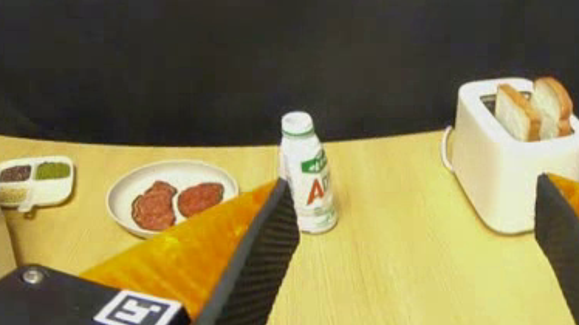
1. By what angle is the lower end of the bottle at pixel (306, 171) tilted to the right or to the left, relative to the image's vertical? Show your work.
Ends: lower (322, 230); upper (292, 111)
Result: 14 degrees right
